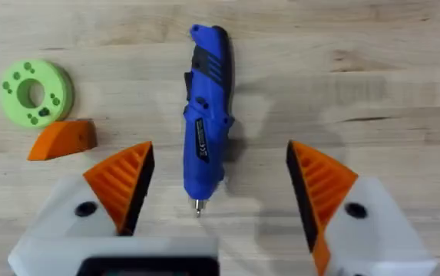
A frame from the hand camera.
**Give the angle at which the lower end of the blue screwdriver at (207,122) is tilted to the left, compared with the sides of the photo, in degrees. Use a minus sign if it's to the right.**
6

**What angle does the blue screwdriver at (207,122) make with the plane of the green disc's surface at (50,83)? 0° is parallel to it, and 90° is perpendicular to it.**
3 degrees

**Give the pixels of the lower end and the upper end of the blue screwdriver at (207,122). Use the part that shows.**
(197,216) and (216,26)

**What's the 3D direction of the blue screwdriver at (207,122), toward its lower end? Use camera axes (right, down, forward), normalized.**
x=-0.10, y=0.99, z=0.03

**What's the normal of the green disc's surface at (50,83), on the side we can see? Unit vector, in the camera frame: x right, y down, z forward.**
x=-0.05, y=0.08, z=-1.00

